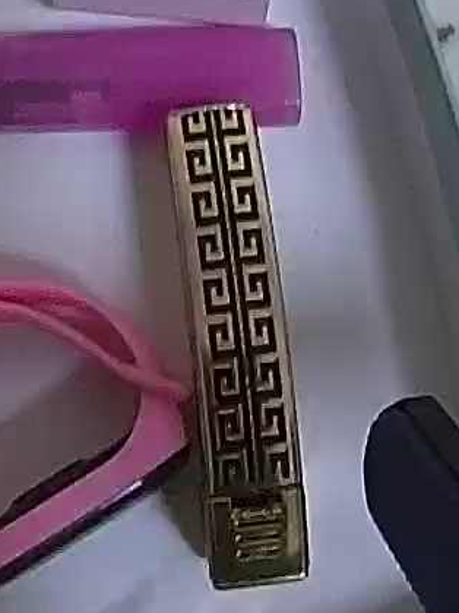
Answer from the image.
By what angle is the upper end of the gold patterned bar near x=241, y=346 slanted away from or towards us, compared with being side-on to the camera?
Away by 4 deg
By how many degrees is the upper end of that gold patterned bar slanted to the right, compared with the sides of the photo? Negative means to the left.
-6
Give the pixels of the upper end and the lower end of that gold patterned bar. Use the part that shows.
x=211, y=104 and x=260, y=587
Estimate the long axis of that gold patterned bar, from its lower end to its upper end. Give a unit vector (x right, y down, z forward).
x=-0.12, y=-0.99, z=0.11
